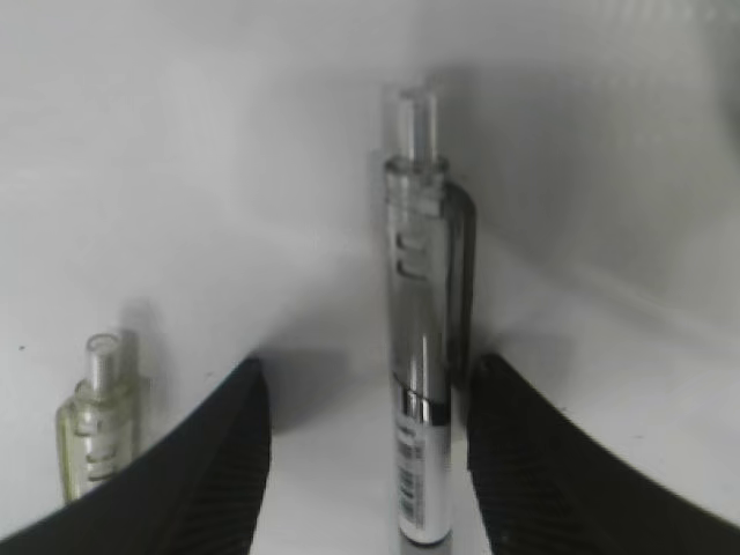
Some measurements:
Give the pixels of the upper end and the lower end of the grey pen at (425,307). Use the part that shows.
(426,88) and (424,545)
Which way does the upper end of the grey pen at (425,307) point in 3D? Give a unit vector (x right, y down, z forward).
x=-0.03, y=-0.92, z=-0.40
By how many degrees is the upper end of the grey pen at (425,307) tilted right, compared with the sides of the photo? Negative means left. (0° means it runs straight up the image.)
0
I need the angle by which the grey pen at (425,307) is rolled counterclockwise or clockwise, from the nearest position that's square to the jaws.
2 degrees counterclockwise
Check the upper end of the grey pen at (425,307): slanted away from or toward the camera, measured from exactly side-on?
Toward
